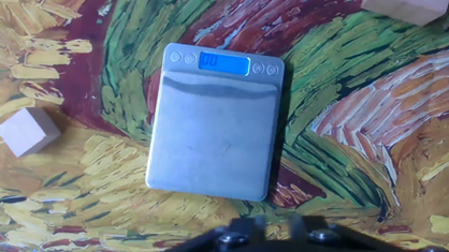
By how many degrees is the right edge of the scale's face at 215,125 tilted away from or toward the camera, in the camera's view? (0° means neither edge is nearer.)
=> toward by 7 deg
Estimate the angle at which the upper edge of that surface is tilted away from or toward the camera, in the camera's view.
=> 0 deg
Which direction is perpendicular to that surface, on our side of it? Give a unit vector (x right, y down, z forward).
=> [-0.11, 0.00, -0.99]
